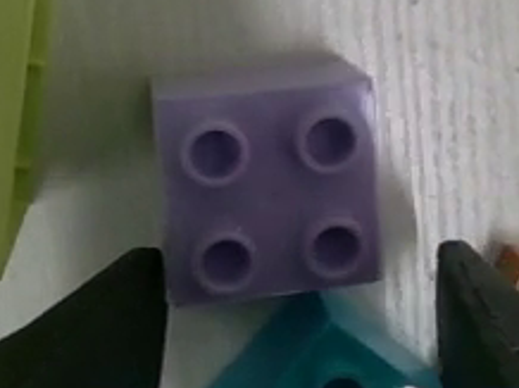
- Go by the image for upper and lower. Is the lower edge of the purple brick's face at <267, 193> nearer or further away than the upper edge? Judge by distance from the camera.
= Further away.
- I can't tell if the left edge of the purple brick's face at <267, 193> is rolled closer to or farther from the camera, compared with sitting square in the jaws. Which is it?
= Closer.
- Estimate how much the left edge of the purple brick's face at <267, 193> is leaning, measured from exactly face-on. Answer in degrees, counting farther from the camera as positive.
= -4
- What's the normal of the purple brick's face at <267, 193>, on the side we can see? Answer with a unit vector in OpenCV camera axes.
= (0.06, 0.23, -0.97)
